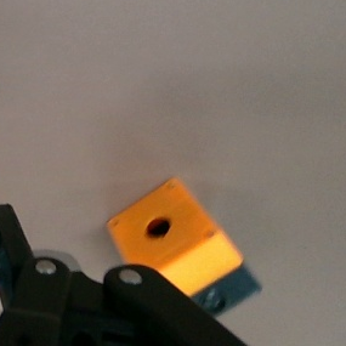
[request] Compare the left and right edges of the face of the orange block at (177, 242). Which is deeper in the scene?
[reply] Left.
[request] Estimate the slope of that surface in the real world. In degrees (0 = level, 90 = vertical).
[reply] 89 degrees.
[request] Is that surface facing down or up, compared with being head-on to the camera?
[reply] Up.
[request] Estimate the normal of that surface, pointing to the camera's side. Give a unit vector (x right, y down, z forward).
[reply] (-0.45, -0.62, -0.64)
